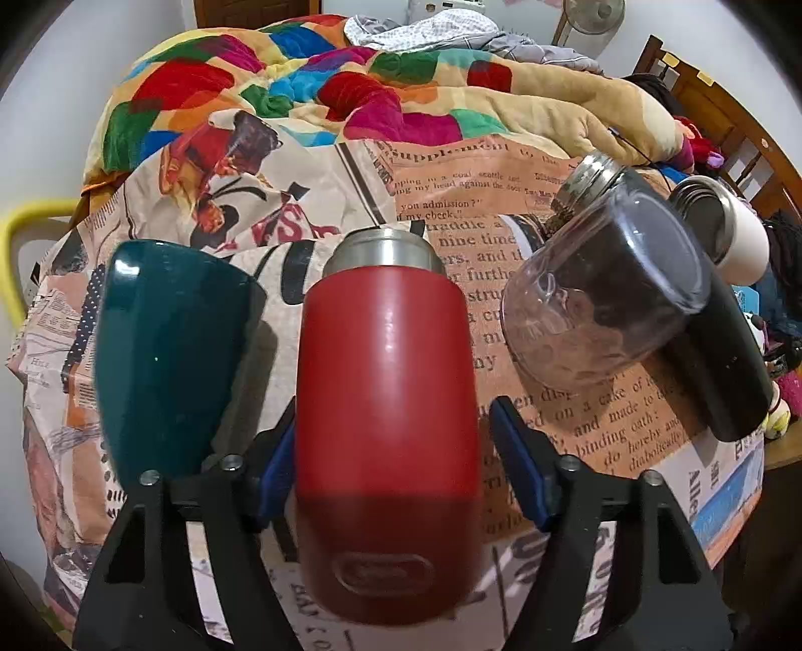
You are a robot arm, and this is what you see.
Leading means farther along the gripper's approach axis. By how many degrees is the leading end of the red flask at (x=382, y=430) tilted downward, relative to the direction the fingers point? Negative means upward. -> -56
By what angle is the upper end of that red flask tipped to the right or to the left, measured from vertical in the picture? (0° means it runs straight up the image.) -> Left by 2°.
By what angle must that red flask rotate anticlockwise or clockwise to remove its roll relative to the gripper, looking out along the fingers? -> Turn it clockwise by 3°.
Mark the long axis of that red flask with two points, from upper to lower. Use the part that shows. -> (x=379, y=229) and (x=392, y=625)
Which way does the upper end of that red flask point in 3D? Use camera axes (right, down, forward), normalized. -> [-0.04, -0.95, 0.31]
